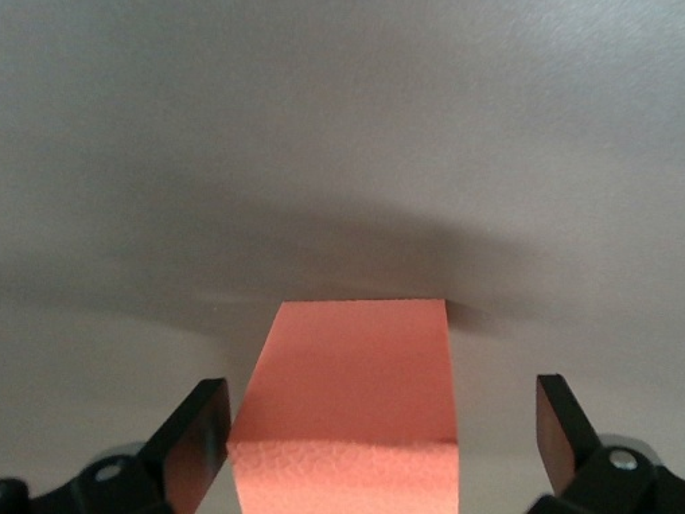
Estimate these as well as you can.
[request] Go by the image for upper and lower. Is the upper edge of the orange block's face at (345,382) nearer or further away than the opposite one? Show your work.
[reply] Normal (right, down, forward): x=-0.09, y=-0.86, z=-0.50
Result: further away
